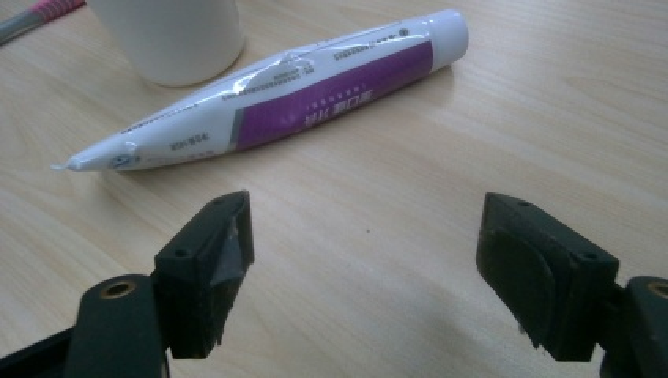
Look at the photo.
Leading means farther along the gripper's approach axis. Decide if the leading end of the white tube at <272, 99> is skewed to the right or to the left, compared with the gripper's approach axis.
to the right
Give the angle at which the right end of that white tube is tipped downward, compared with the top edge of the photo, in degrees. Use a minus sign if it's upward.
-19
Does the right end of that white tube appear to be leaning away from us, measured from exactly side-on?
yep
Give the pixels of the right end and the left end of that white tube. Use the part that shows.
<467, 32> and <58, 175>
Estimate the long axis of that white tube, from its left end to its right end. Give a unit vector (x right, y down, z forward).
(0.91, -0.38, 0.19)
